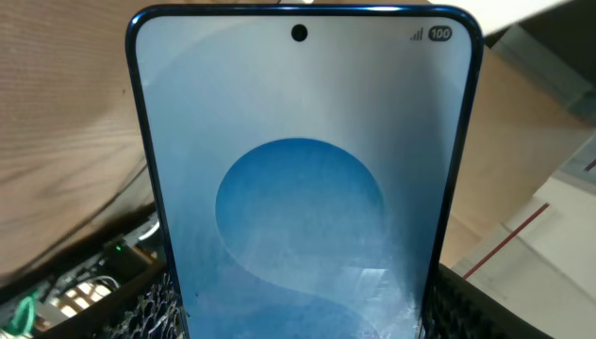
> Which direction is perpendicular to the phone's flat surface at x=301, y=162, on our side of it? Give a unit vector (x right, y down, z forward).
[-0.05, 0.35, -0.94]
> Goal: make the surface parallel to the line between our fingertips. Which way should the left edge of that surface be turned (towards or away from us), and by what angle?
Turn it 1 deg towards us
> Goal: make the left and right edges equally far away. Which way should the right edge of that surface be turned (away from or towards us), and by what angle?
Turn it 2 deg away from us
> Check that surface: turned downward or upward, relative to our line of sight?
Downward
